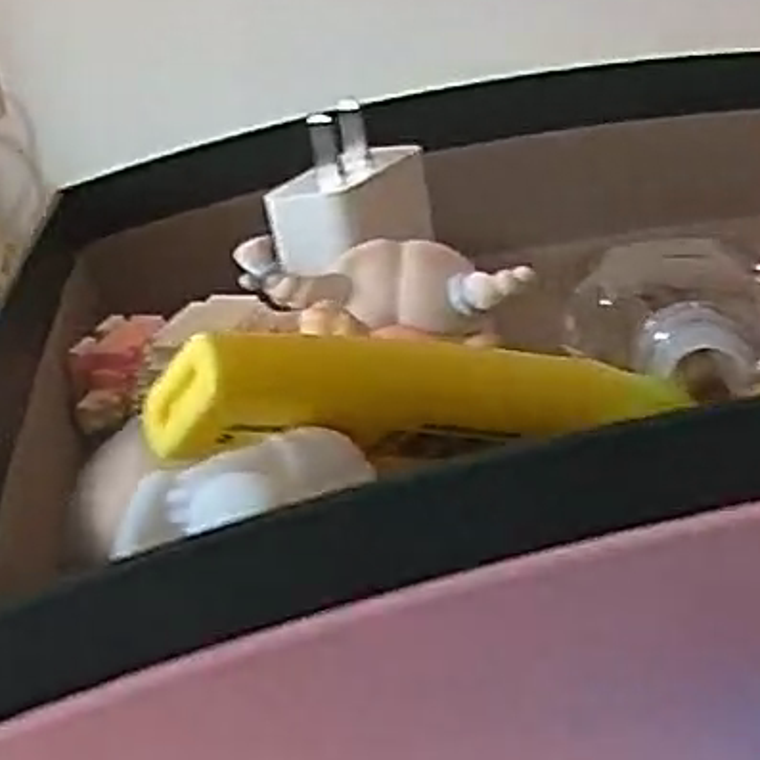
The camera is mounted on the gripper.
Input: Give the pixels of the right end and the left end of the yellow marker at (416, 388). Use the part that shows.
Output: (688, 405) and (144, 390)
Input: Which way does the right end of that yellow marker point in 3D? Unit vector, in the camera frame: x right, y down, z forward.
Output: x=0.83, y=0.04, z=0.55
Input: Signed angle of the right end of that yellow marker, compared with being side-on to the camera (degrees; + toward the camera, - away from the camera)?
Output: -37
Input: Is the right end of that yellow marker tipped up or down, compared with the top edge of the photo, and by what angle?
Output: 2 degrees down
